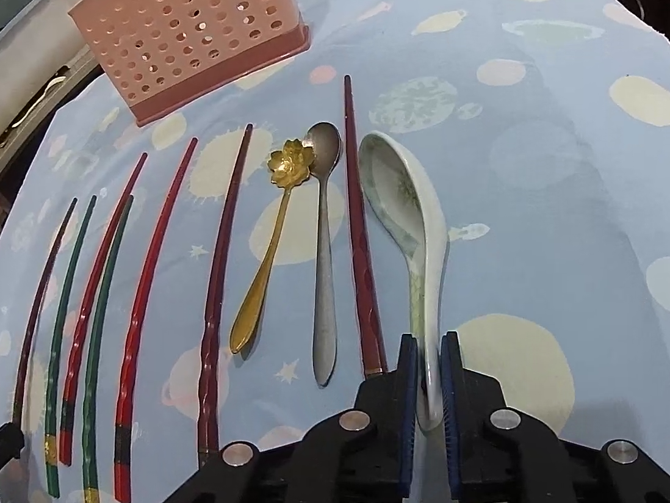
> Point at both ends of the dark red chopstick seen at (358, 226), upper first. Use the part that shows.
(347, 75) and (376, 376)
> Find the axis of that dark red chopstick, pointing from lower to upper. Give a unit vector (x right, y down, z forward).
x=-0.05, y=-0.82, z=0.57
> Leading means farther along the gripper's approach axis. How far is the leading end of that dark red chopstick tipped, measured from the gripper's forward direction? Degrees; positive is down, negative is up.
-42
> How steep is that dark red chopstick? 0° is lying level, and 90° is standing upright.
0 degrees.
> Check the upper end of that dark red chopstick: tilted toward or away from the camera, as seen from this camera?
Away from the camera.
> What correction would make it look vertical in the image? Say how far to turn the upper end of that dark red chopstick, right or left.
Turn it right by 6 degrees.
